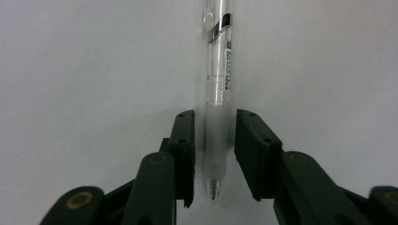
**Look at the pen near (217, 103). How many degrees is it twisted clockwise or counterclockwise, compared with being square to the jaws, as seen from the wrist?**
2° clockwise.

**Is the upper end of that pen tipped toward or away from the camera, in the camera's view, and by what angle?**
5° toward.

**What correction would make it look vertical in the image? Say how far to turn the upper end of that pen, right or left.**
Turn it 2° left.

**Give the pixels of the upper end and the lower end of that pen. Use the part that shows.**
(221, 0) and (214, 202)

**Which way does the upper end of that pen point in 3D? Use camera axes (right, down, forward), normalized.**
(0.03, -0.99, -0.12)

